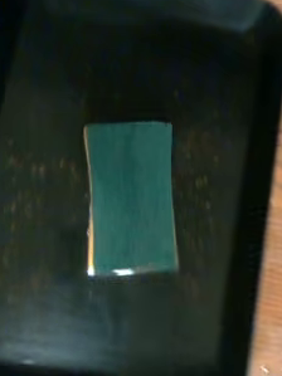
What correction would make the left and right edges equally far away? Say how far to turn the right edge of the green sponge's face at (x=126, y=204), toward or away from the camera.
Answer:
Turn it toward the camera by 2 degrees
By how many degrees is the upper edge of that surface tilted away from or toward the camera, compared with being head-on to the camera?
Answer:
0 degrees
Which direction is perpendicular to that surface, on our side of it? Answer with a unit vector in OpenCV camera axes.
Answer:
x=0.07, y=-0.04, z=-1.00
